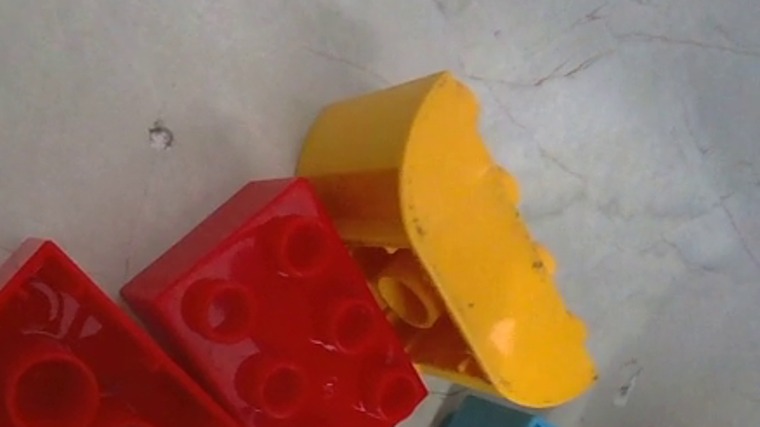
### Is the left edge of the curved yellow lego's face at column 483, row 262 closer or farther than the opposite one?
closer

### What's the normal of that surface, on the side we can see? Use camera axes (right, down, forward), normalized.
x=0.58, y=0.01, z=-0.81

